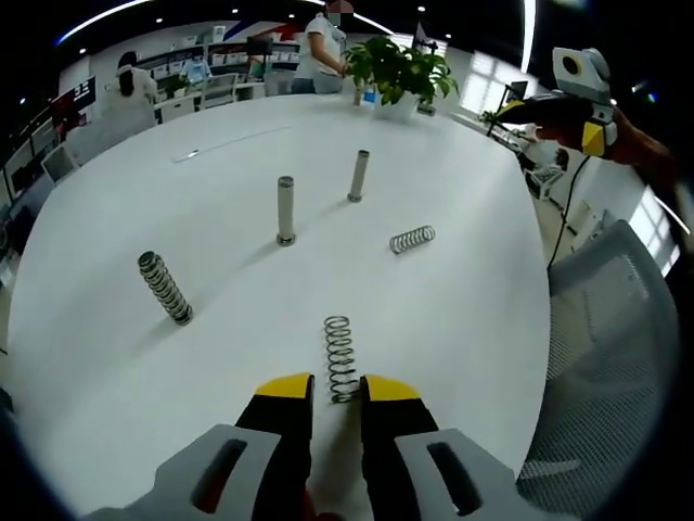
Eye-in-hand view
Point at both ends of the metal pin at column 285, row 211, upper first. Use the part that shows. column 286, row 176 and column 286, row 245
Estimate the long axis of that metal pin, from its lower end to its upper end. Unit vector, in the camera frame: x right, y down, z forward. [0.17, -0.67, -0.73]
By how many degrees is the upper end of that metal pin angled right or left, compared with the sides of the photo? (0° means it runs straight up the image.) 0°
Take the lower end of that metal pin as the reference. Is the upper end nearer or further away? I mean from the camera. nearer
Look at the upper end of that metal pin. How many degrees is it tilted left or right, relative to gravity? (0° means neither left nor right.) right by 1°
